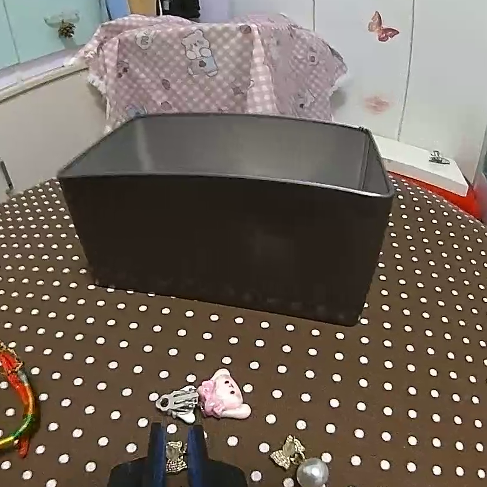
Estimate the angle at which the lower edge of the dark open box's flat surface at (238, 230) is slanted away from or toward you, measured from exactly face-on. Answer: 34 deg away from me
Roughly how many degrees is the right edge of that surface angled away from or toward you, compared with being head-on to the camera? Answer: 14 deg toward me
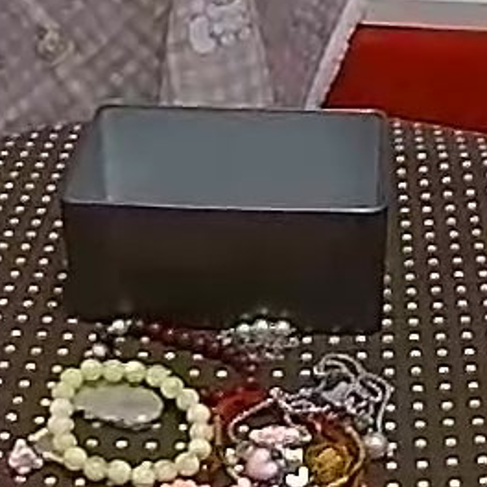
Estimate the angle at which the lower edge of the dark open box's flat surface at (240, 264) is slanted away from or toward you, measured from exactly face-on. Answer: 35 deg away from me
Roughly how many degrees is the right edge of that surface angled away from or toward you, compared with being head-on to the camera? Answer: 5 deg toward me
